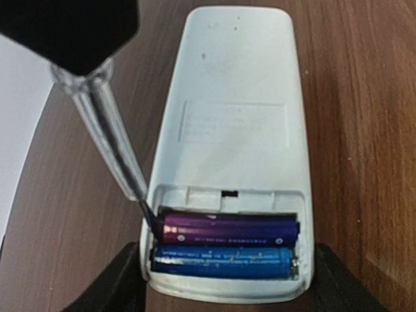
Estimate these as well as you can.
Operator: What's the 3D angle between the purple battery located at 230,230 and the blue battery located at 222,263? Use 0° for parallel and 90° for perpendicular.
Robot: 3°
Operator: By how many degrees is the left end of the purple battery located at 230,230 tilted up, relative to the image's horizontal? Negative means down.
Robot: 3
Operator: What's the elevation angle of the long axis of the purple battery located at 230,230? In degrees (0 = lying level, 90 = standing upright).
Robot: 38°
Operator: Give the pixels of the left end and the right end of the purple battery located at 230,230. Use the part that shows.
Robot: 161,224 and 298,232
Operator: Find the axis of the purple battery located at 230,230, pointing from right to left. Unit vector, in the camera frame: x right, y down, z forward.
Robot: [-0.99, -0.06, 0.09]
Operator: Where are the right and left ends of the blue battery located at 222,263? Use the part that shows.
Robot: 292,261 and 152,259
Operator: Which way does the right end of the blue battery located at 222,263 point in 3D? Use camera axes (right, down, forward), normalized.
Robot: [1.00, 0.01, -0.07]
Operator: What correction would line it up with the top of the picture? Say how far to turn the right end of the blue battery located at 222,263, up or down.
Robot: Turn it 1° up
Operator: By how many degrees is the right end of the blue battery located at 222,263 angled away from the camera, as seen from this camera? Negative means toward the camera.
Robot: -1
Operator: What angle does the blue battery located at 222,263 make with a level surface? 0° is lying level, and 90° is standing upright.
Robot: 38°
